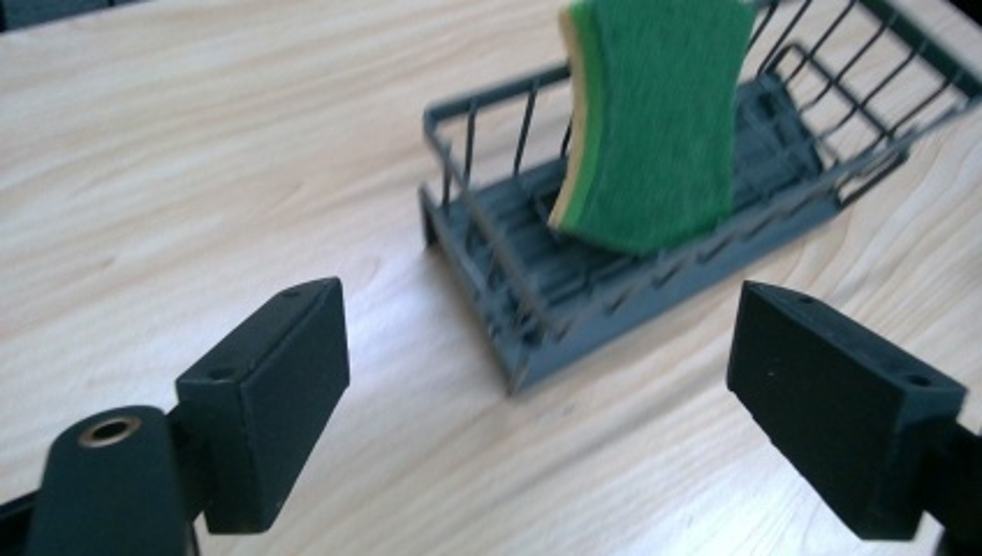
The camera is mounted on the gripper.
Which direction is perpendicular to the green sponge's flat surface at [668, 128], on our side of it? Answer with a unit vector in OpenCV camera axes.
x=0.35, y=0.27, z=-0.90
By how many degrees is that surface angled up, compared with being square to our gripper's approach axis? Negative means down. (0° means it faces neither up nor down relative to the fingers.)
1
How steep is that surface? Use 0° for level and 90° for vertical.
42 degrees
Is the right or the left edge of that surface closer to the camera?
Left
